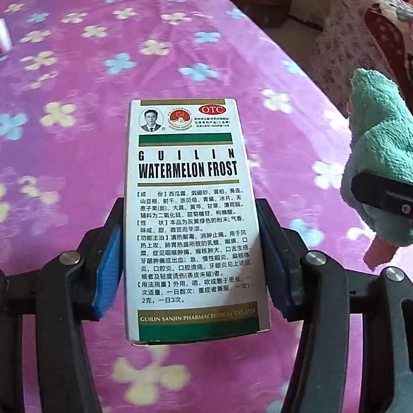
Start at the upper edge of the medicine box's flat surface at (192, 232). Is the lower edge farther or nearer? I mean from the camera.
Nearer.
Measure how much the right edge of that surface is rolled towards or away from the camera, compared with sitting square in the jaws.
Away from the camera by 4°.
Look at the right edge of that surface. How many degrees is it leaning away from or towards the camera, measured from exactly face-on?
Away from the camera by 5°.
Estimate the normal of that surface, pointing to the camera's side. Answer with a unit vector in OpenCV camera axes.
(0.14, -0.31, -0.94)
